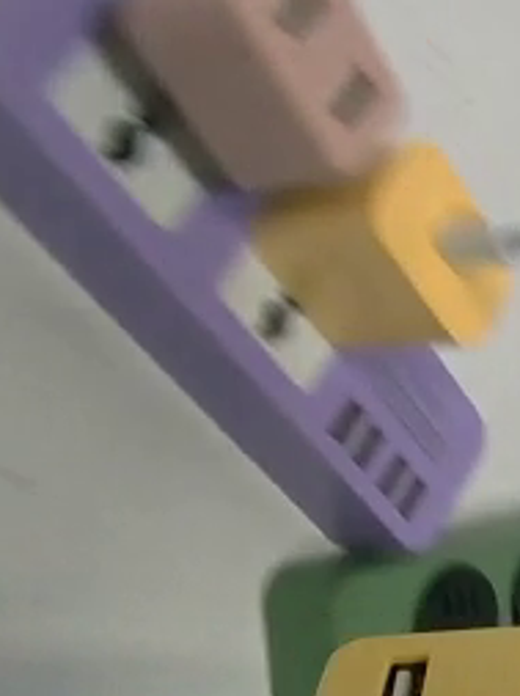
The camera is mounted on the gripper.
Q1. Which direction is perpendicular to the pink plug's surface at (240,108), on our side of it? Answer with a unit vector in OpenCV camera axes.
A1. x=-0.51, y=0.72, z=-0.46

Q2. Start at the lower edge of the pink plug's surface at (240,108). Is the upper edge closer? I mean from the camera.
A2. Yes.

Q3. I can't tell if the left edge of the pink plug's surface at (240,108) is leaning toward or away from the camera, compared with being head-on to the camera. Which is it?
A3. Away.

